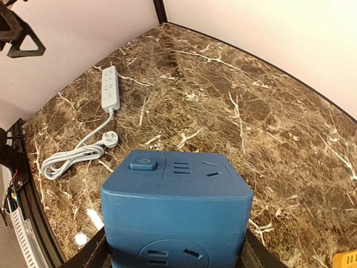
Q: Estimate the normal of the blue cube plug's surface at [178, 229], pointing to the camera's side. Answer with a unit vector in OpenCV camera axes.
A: x=0.01, y=0.18, z=-0.98
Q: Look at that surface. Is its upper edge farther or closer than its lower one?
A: closer
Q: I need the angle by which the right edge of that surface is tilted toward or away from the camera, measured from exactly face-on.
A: 0°
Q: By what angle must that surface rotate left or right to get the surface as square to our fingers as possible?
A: turn it 1° right
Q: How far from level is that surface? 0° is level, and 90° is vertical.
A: 43°
